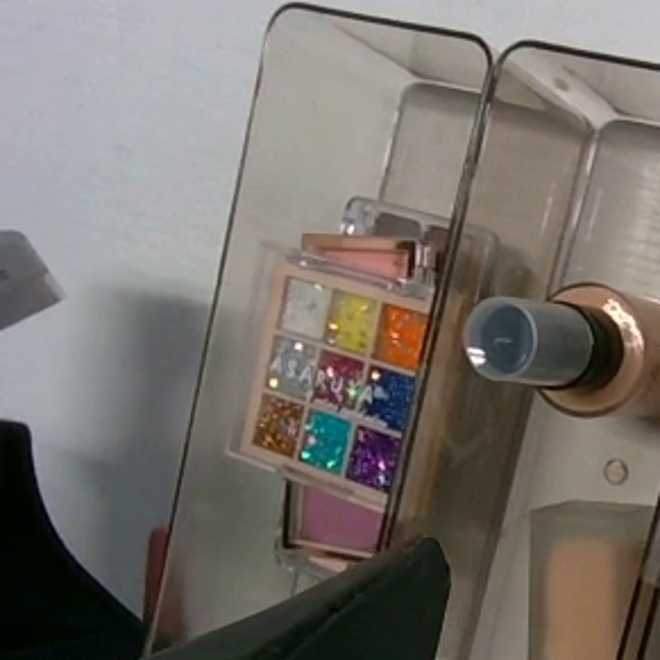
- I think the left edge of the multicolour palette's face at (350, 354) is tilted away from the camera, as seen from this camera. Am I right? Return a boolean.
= True
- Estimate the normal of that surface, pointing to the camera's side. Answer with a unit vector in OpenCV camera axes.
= [-0.67, -0.07, -0.74]
